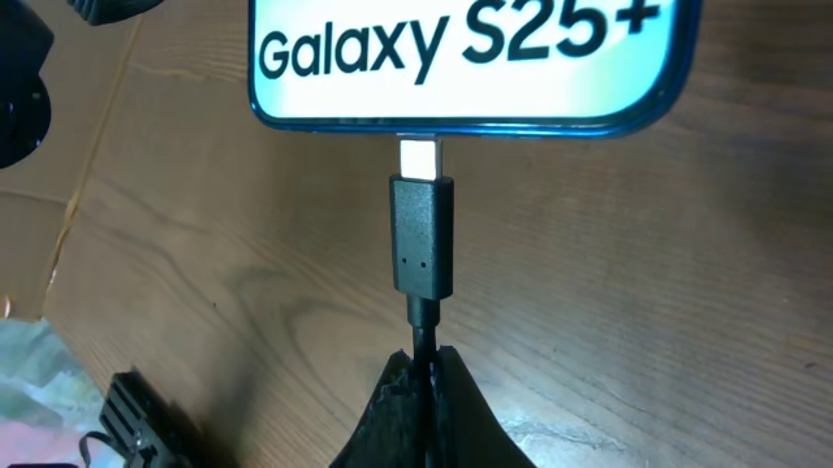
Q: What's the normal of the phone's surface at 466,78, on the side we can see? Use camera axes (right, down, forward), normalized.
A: x=-0.46, y=0.11, z=-0.88
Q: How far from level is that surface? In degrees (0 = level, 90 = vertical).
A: 18 degrees
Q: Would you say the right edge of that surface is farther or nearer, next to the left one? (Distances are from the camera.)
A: Nearer
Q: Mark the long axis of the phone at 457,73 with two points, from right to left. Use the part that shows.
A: 689,73 and 246,76
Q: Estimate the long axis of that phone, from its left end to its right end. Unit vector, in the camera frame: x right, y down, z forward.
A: x=0.88, y=0.16, z=-0.44
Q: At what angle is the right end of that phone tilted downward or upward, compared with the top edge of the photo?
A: 0 degrees
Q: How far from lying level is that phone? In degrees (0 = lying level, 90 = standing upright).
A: 8 degrees
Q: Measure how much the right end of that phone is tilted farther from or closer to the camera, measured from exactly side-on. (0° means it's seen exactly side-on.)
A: 29 degrees closer
